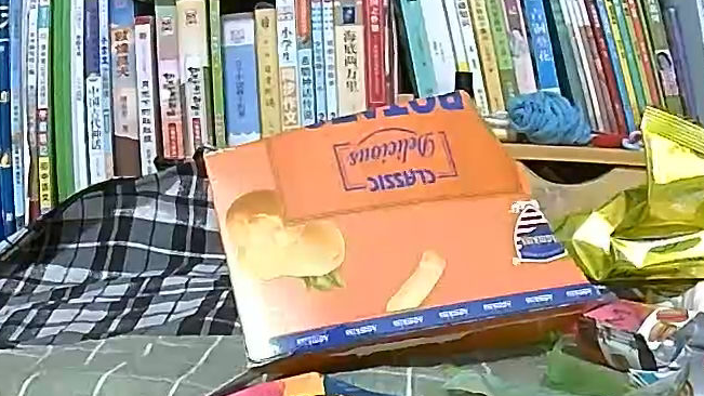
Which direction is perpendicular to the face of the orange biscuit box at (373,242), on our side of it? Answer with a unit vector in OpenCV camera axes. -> (0.18, -0.42, -0.89)
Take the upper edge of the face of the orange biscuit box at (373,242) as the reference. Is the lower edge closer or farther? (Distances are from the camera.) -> Closer.
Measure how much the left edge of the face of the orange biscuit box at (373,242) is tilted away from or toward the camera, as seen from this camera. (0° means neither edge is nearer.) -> Toward the camera by 13°.
